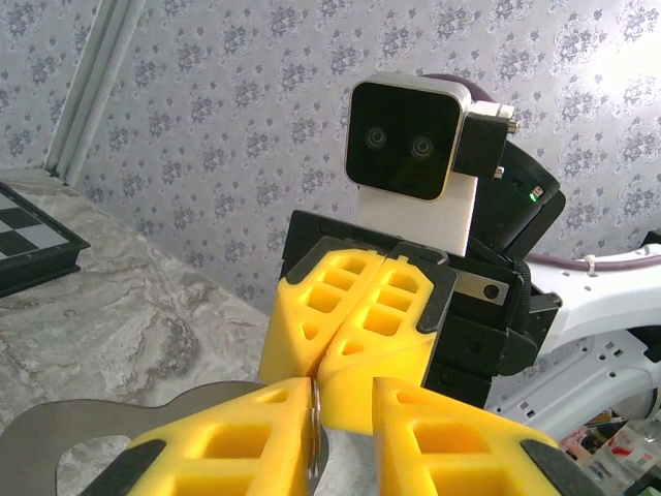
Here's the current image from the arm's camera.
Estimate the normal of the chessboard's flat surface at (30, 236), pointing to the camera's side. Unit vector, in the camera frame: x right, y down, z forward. [0.51, -0.80, -0.32]
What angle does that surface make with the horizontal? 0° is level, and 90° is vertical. 1 degree
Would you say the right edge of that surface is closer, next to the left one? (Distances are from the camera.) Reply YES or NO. NO
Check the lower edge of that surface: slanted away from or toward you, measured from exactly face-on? toward me
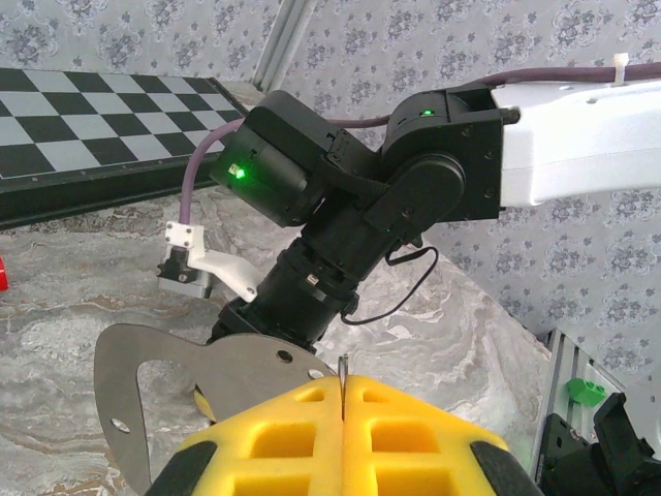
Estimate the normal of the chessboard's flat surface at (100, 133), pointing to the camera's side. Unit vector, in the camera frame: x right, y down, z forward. [0.46, -0.66, -0.59]
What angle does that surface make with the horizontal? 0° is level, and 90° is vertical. 1 degree
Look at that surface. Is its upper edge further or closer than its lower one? further
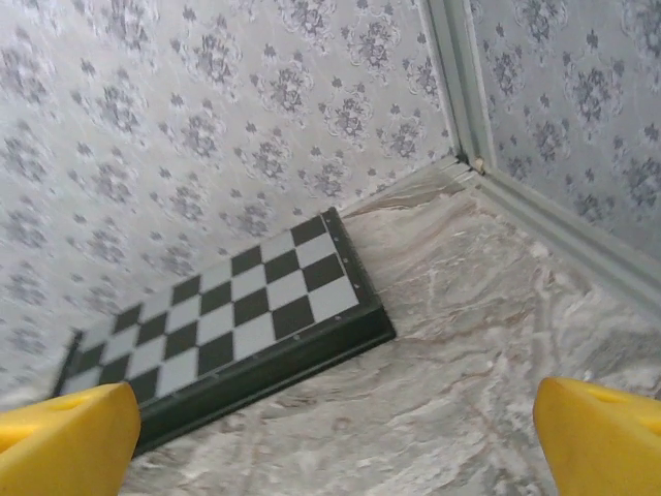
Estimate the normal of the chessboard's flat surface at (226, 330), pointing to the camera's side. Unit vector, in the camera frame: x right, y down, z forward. [-0.38, -0.72, -0.59]
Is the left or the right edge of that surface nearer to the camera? the right edge
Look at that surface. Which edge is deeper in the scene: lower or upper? the upper edge
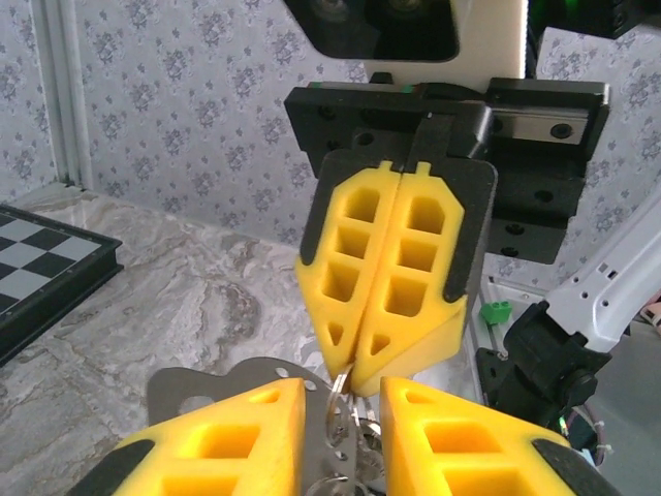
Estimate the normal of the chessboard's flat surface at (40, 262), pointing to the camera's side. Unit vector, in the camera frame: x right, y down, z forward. [0.21, -0.83, -0.52]
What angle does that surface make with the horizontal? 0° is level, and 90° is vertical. 0 degrees
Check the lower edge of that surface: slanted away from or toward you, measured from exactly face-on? toward me
